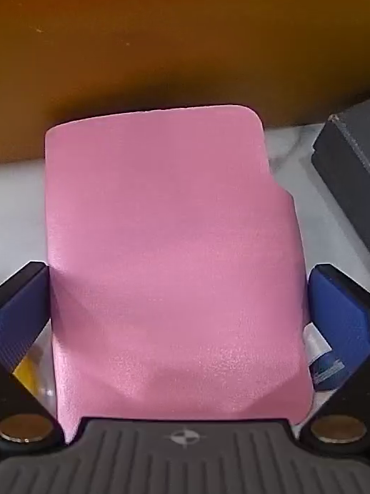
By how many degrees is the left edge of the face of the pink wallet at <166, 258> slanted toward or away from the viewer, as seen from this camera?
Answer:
away by 3 degrees
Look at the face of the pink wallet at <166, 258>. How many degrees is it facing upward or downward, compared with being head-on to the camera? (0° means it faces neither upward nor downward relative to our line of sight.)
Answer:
up by 20 degrees
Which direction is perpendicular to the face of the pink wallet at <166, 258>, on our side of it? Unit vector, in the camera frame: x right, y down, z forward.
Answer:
x=-0.01, y=-0.37, z=-0.93
